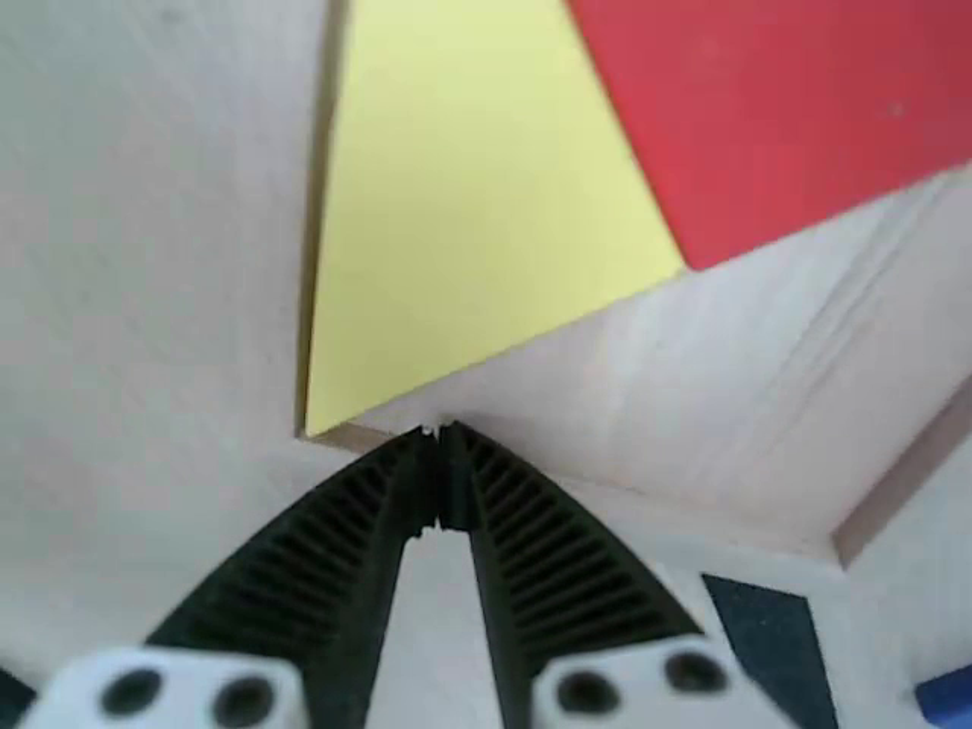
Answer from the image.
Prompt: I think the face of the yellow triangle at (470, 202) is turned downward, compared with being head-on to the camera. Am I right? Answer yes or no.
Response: Yes.

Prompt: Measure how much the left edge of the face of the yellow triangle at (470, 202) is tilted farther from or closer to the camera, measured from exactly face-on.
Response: 9 deg farther.

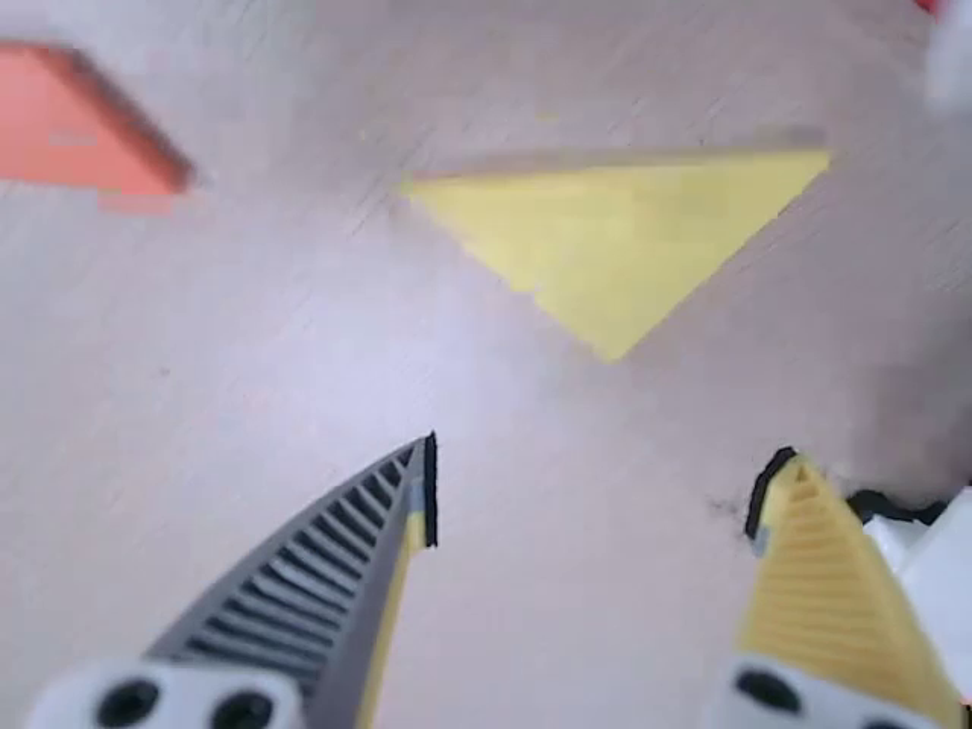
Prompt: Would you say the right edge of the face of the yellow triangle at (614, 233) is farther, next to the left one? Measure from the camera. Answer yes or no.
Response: Yes.

